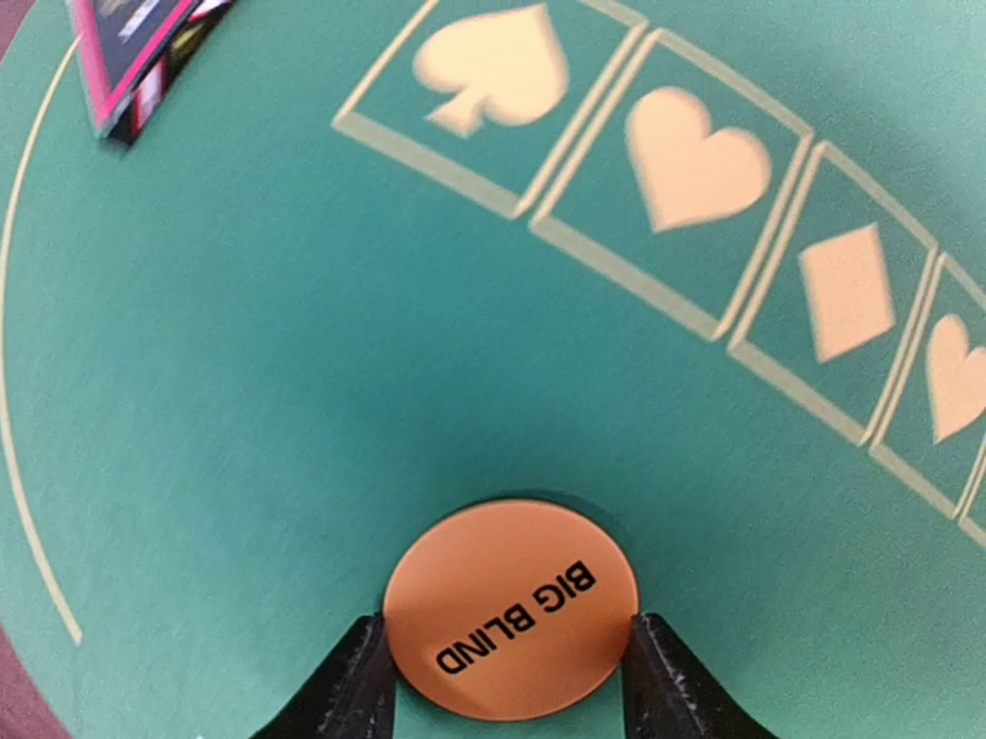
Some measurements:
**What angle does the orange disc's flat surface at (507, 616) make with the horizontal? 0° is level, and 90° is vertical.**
3 degrees

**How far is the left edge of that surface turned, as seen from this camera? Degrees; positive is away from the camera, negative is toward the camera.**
-1

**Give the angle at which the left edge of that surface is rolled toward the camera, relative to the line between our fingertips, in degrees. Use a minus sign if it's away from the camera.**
1

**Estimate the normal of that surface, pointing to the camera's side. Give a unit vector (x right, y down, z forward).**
[-0.01, -0.04, -1.00]

